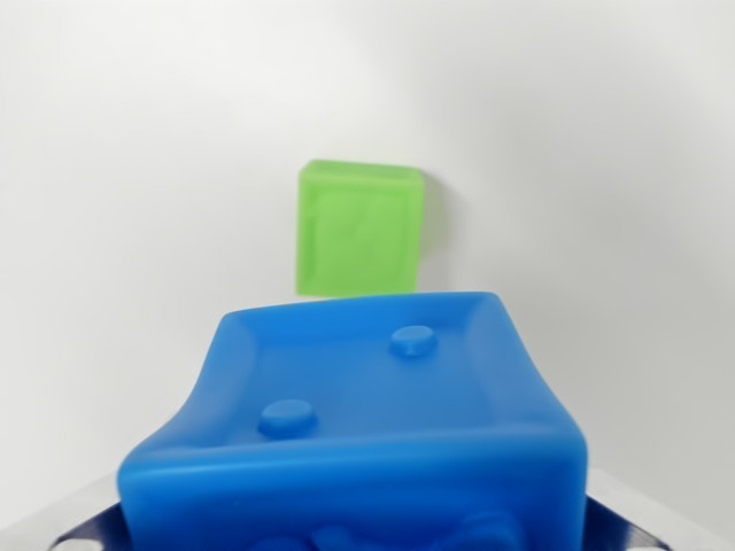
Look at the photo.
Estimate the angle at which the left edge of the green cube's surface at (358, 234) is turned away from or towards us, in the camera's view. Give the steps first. Normal (right, down, forward): [0.00, 0.29, -0.96]
Result: away from us by 1°
